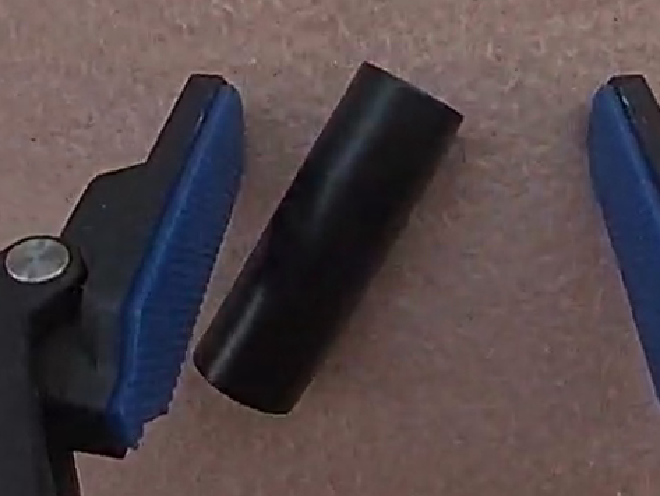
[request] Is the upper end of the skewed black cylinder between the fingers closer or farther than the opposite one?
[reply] closer
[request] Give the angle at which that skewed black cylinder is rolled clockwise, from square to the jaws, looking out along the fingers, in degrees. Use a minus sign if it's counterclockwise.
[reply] 33
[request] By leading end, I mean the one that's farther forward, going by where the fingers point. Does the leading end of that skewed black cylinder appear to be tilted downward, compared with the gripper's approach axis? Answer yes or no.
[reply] no
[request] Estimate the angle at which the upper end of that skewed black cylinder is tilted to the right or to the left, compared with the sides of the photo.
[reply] 30 degrees right
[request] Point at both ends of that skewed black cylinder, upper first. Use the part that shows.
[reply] (x=414, y=86) and (x=232, y=400)
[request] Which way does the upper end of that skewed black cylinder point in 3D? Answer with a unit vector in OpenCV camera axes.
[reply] (0.49, -0.86, -0.18)
